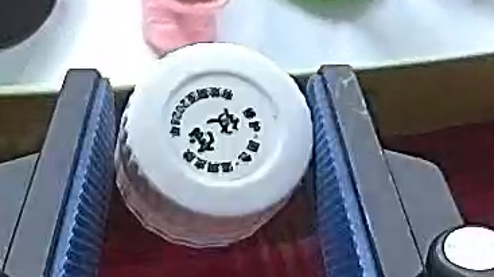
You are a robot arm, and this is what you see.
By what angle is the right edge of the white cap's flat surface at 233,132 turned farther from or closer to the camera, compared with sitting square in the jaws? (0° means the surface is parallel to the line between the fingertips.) 1 degree farther.
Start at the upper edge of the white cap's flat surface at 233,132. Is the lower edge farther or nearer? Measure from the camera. Nearer.
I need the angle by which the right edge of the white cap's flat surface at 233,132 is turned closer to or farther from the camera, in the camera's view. 3 degrees farther.
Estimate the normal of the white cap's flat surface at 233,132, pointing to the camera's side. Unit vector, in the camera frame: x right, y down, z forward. x=0.07, y=-0.27, z=-0.96
